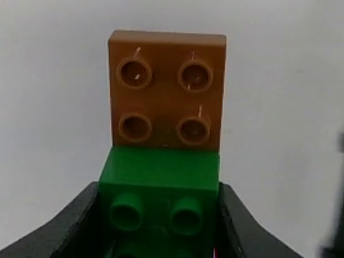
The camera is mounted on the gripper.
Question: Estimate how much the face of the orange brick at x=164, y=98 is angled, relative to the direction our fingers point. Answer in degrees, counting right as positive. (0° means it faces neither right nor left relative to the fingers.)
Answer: -1

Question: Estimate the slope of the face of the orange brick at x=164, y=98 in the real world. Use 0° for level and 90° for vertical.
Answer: 23 deg

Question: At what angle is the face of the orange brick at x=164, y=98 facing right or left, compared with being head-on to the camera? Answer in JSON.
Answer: {"direction": "left", "degrees": 3}

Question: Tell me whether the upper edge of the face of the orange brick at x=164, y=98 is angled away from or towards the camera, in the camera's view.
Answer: Towards

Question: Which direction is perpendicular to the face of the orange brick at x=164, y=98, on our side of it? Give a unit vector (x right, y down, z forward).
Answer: [-0.03, 0.42, -0.91]

